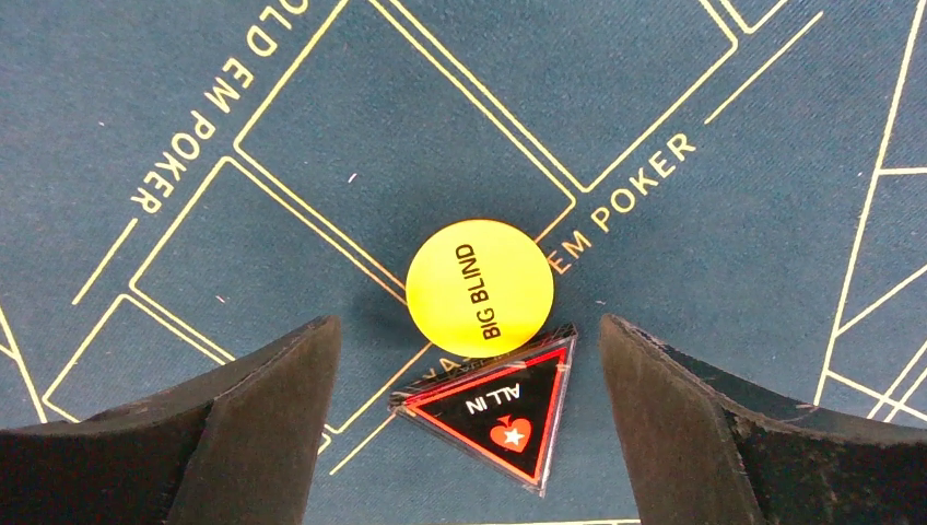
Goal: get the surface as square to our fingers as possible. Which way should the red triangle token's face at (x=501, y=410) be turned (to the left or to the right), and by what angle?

Turn it 1 deg to the right

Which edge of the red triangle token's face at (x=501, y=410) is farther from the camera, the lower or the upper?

The lower edge

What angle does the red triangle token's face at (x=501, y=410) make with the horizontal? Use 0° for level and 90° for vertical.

2 deg

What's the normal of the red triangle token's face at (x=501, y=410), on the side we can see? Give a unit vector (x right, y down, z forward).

[-0.02, 0.30, -0.95]

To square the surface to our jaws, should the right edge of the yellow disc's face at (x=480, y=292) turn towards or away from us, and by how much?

Turn it 1 deg towards us

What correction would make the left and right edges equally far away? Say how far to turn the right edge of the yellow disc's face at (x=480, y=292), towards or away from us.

Turn it 2 deg towards us

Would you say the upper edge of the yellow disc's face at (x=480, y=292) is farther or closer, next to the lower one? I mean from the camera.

Closer

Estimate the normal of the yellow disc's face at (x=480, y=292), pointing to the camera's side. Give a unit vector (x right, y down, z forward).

[0.00, 0.30, -0.95]

